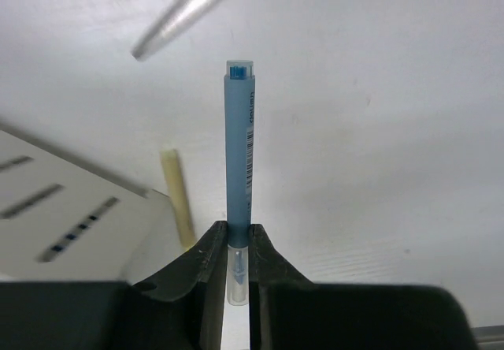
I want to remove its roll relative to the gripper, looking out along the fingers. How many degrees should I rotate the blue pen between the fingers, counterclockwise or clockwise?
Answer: turn it counterclockwise by 1°
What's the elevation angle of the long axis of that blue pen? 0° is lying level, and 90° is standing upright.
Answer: 8°
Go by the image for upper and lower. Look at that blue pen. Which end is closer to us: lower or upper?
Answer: upper
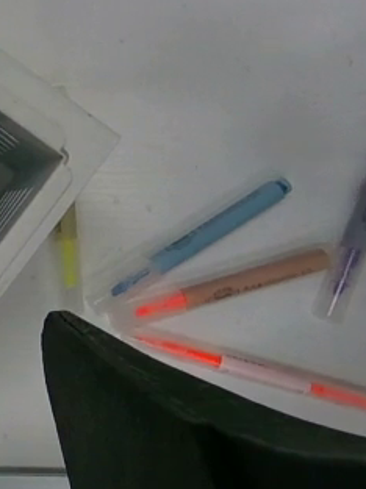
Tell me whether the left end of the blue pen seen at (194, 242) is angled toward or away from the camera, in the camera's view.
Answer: toward
